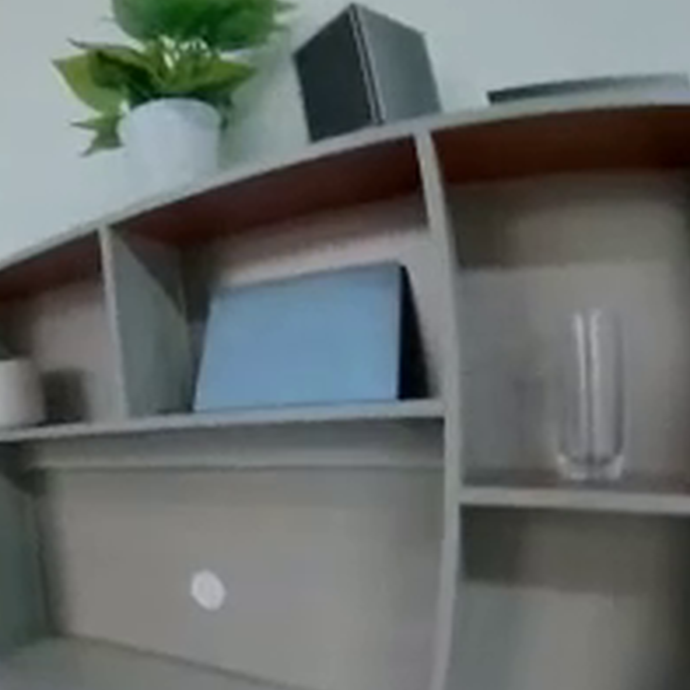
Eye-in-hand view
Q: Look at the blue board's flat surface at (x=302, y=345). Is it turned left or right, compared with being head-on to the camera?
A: Left
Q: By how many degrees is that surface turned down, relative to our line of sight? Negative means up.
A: -29
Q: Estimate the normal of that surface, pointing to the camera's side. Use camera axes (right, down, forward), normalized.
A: x=-0.29, y=-0.46, z=-0.84
